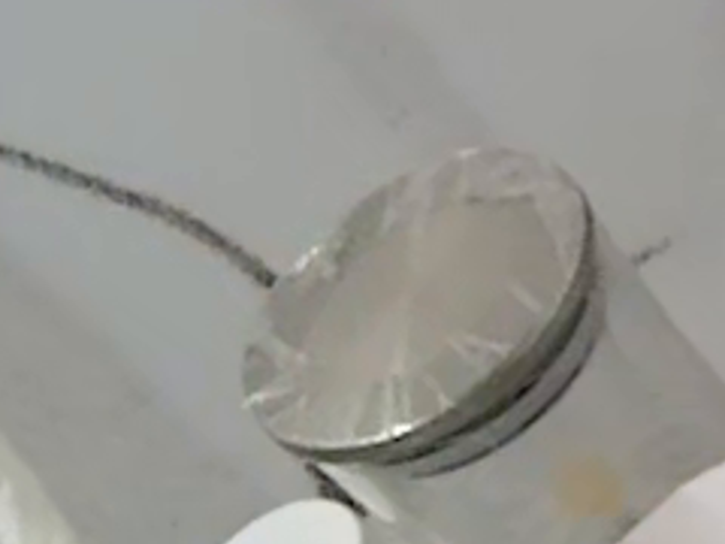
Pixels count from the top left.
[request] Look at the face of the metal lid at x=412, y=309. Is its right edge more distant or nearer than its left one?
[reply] Nearer.
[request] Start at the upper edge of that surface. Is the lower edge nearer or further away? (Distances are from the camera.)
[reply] Nearer.
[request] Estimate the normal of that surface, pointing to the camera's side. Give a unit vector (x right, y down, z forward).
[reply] x=-0.59, y=-0.53, z=-0.61
